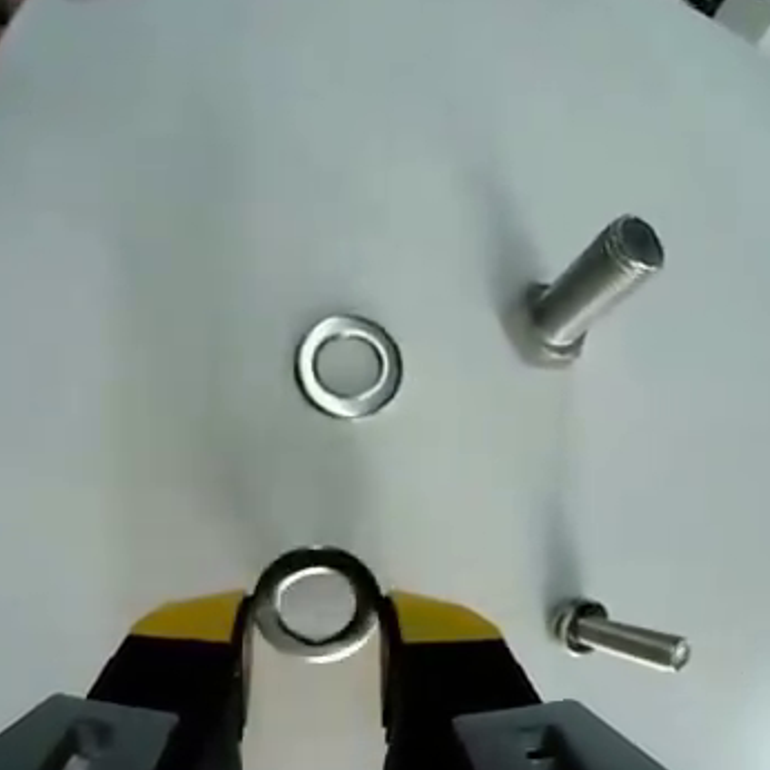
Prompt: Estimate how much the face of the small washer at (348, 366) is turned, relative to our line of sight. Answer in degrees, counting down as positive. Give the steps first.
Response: Normal (right, down, forward): x=0.18, y=-0.28, z=-0.94
Result: -19

